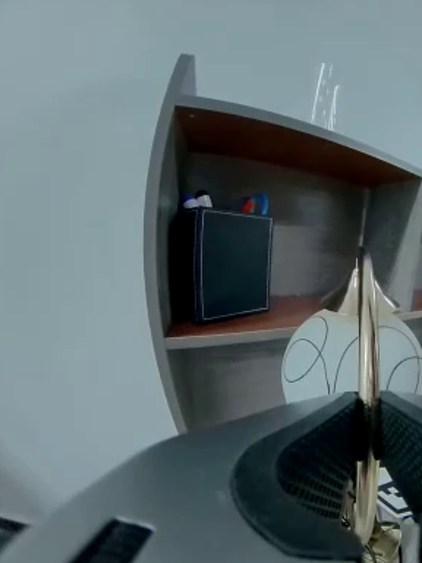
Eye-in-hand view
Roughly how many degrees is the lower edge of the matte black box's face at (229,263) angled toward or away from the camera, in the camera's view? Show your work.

Normal (right, down, forward): (0.30, 0.16, -0.94)
Result: 6 degrees away from the camera

